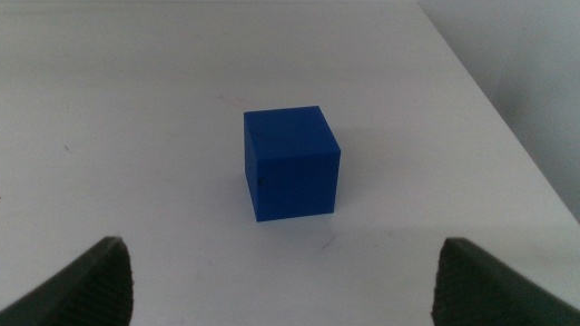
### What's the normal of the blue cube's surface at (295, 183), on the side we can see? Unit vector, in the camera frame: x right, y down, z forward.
(0.21, 0.63, -0.74)

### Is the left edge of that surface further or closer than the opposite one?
closer

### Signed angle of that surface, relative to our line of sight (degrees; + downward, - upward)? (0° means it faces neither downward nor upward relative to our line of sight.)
43

